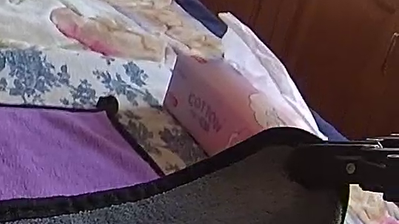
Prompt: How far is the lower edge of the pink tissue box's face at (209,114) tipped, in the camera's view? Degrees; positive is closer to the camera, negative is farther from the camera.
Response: 5

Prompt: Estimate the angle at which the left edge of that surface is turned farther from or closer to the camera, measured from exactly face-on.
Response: 47° farther.

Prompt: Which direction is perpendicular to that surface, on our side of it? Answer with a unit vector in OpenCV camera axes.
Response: x=-0.74, y=-0.06, z=-0.66

